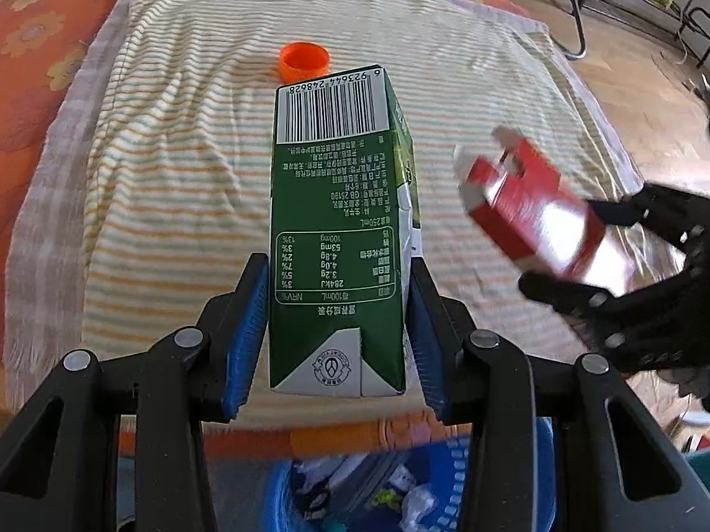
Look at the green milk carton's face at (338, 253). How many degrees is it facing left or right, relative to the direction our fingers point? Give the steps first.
Normal (right, down, forward): [-0.16, -0.08, -0.98]
Fingers: [-0.06, -0.50, 0.86]
Result: Left by 16°.
